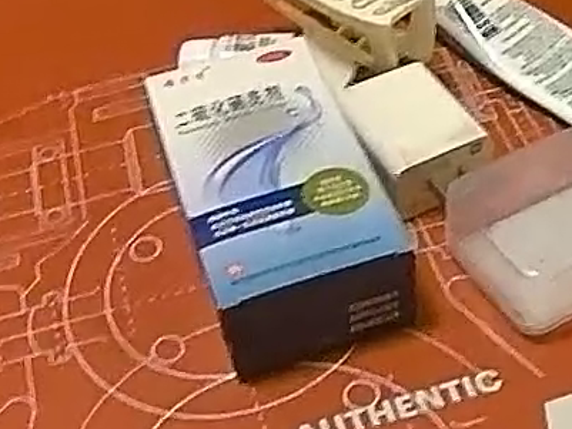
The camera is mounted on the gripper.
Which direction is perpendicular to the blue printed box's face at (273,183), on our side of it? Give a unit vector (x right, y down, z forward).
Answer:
x=-0.11, y=-0.68, z=-0.72
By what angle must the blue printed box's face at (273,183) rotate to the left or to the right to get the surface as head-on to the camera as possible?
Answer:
turn it right by 9°
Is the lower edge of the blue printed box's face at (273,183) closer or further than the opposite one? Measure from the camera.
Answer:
closer
